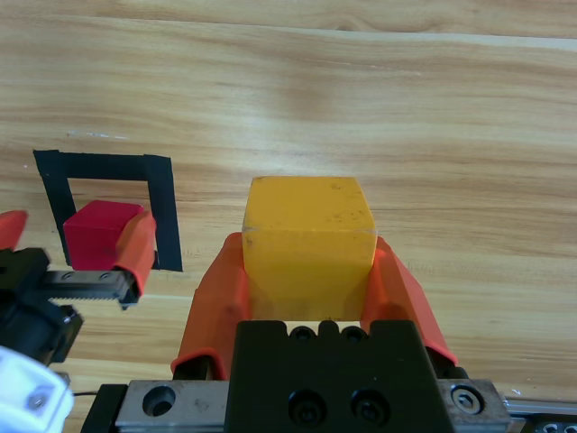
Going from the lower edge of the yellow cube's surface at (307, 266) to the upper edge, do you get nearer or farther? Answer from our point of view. nearer
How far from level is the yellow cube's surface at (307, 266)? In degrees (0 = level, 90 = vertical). 3 deg
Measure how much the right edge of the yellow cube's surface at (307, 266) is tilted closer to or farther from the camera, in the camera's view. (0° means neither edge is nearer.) farther by 5 deg
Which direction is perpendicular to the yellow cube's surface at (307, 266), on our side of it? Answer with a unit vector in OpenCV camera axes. x=0.02, y=0.48, z=-0.88
